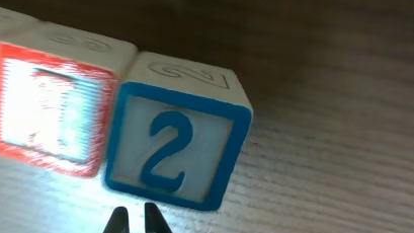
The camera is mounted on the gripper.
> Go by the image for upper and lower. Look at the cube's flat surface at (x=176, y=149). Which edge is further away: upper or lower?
Lower
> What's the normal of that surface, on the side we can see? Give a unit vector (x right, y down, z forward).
x=0.09, y=0.37, z=-0.93
